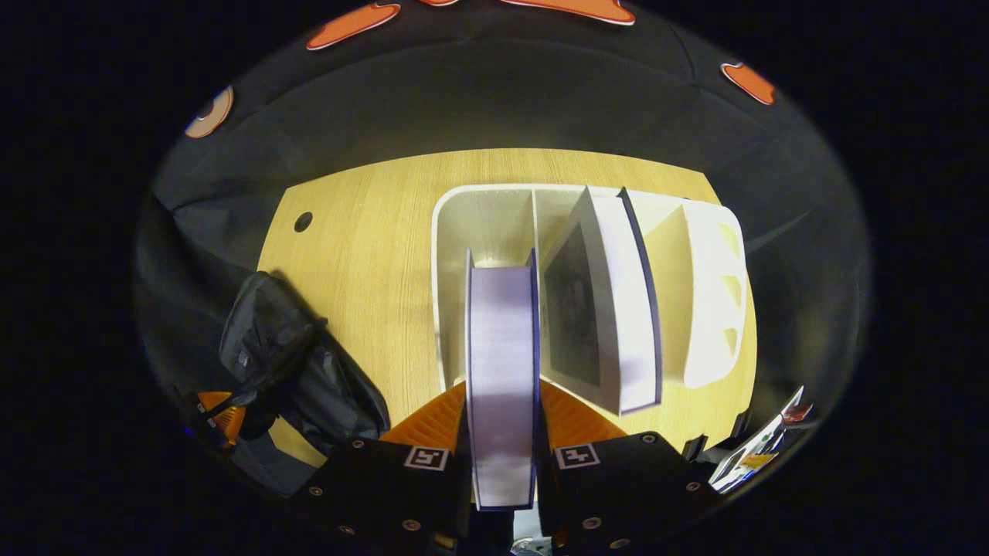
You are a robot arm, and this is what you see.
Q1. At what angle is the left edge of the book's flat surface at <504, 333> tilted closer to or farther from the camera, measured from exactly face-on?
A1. 1 deg farther from the camera

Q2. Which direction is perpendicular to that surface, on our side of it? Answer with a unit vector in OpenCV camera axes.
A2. [-0.05, -0.33, -0.94]

